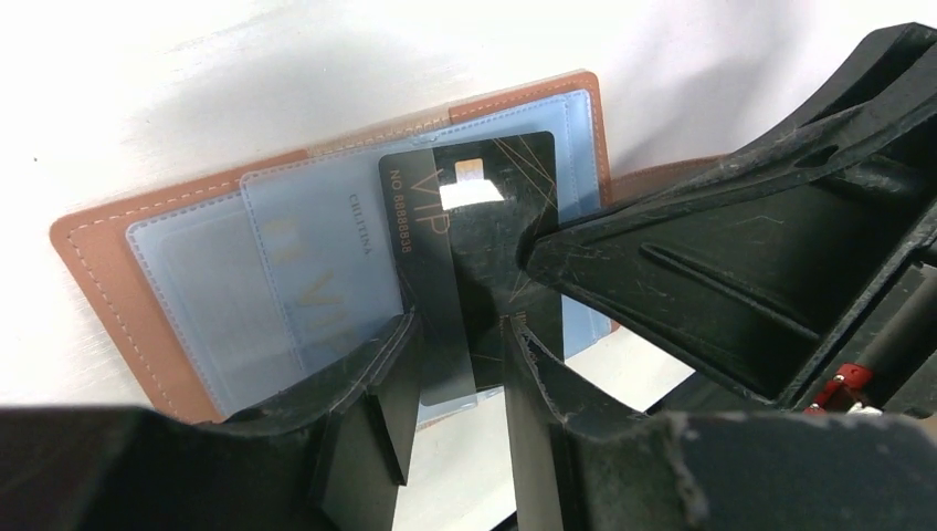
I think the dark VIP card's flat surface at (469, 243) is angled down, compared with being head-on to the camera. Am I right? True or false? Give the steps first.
Normal (right, down, forward): x=0.41, y=0.22, z=-0.88
Result: True.

